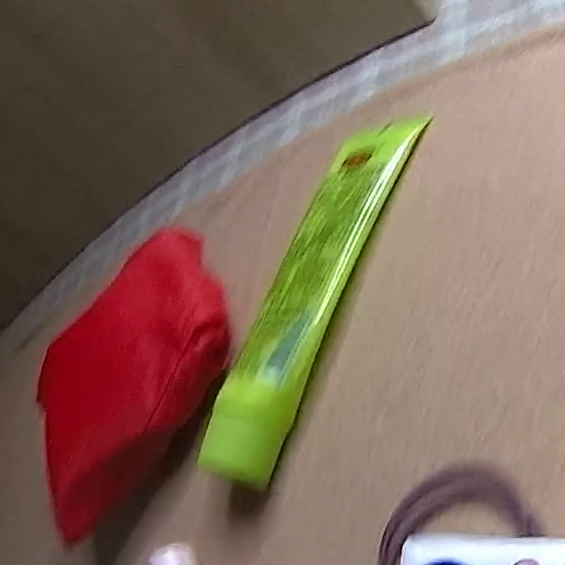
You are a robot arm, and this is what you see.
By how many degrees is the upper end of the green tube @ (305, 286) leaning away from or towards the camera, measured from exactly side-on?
away by 26°
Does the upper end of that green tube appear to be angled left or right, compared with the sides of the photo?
right
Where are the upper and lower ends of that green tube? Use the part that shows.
(401, 104) and (228, 478)
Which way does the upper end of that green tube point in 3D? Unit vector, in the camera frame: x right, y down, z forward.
[0.38, -0.84, 0.39]
